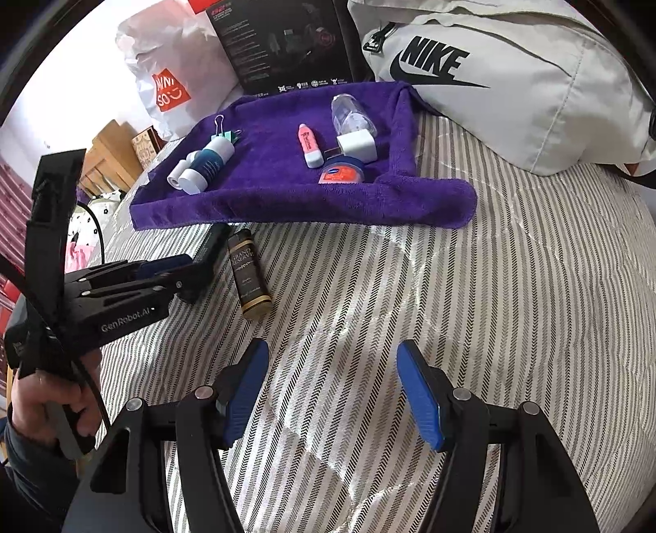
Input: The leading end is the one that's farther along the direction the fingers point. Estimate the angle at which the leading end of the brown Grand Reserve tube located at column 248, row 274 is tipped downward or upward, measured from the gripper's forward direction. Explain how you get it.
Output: Ends: upper column 238, row 229; lower column 259, row 319
Axis, lower to upper (right, down, forward): x=-0.37, y=-0.75, z=0.55
Fingers: x=0.02, y=-0.21, z=0.98
Result: 42° up
